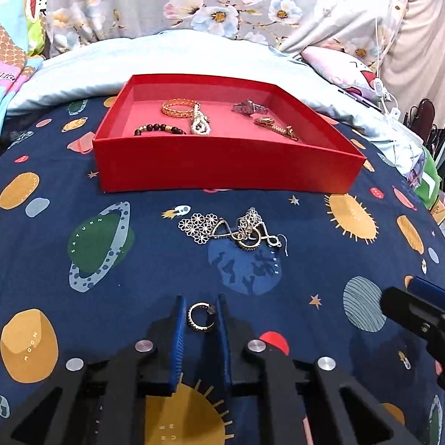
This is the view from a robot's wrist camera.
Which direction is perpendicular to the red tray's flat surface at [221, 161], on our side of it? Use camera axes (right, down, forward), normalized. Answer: (0.19, 0.76, -0.62)
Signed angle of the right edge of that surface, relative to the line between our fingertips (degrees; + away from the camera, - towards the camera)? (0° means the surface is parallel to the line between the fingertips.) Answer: 7
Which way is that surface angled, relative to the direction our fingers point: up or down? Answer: down
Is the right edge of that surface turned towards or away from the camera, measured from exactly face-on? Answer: away
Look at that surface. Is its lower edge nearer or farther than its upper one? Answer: farther
